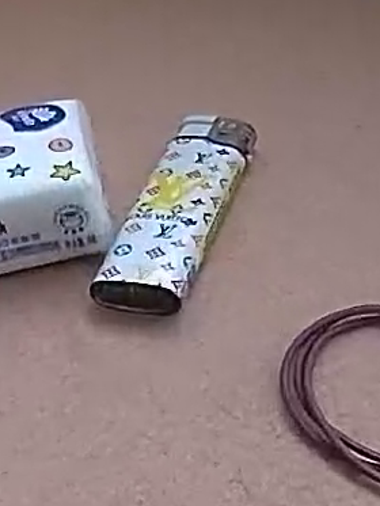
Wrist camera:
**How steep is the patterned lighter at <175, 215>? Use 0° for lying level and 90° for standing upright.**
0°

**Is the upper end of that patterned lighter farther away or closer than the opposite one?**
farther away

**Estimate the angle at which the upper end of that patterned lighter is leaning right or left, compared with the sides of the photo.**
right by 26°

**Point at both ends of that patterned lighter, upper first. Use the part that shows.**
<227, 113> and <126, 319>

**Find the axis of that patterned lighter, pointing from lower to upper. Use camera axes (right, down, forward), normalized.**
x=0.27, y=-0.63, z=0.72

